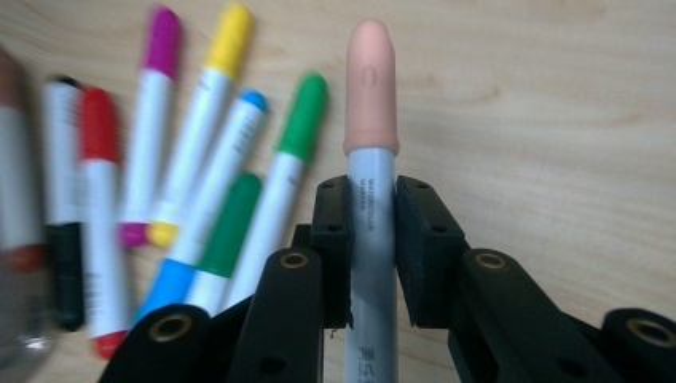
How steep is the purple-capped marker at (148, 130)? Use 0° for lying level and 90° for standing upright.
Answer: 1 degree
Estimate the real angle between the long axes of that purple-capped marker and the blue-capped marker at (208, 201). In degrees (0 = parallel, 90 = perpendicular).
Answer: 19 degrees
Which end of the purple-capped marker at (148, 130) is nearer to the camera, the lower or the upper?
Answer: lower
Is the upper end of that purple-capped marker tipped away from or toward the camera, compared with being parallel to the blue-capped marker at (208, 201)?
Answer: away
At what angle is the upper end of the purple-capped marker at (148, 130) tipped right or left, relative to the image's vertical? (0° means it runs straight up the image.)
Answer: right by 9 degrees
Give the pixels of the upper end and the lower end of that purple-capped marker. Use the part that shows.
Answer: (168, 8) and (129, 246)
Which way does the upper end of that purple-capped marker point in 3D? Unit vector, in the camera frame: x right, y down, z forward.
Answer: (-0.02, -0.95, 0.30)
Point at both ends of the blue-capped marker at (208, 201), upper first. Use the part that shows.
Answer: (257, 92) and (154, 322)
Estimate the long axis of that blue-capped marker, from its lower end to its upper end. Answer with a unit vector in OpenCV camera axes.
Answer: (0.30, -0.91, 0.30)
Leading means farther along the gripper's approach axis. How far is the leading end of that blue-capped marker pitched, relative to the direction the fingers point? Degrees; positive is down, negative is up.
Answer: -54
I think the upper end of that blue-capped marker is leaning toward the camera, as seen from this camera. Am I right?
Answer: no
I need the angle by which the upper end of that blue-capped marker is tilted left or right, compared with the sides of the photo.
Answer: right by 24 degrees
